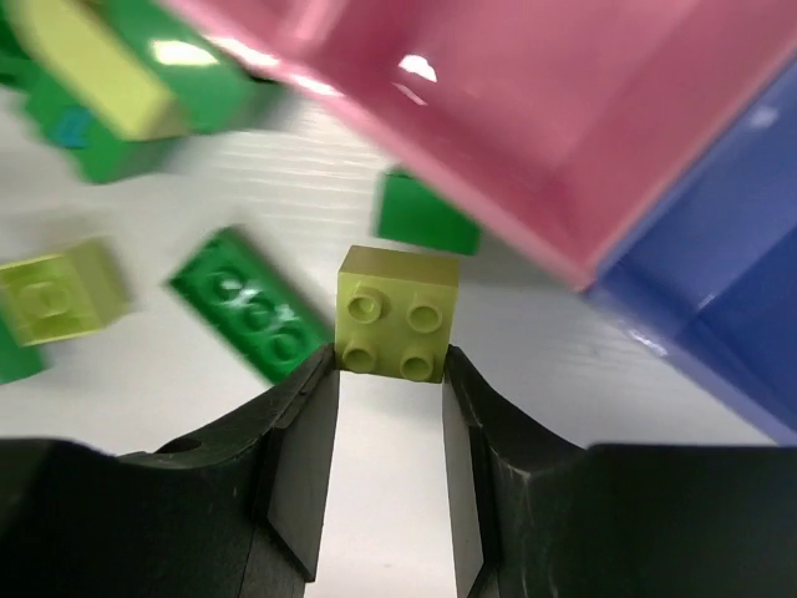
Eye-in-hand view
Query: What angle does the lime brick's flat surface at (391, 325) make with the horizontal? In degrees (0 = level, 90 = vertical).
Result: 2°.
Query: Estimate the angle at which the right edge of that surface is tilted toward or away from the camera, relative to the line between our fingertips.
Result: Toward by 6°.
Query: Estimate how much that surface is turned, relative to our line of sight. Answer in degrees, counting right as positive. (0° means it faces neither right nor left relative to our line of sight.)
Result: -9
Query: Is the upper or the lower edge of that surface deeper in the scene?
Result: Lower.
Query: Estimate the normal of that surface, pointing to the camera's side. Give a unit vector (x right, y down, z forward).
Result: x=-0.13, y=0.36, z=-0.93
